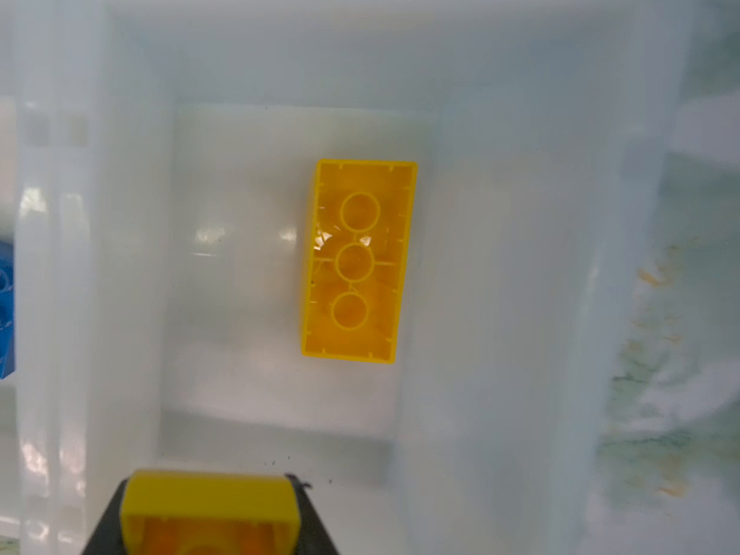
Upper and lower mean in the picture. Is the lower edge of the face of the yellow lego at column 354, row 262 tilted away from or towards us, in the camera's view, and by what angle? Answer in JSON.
{"direction": "away", "degrees": 7}

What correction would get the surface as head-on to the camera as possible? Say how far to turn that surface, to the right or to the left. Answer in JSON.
{"turn": "left", "degrees": 12}

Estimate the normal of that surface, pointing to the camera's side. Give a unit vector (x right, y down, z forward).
(0.24, 0.15, -0.96)

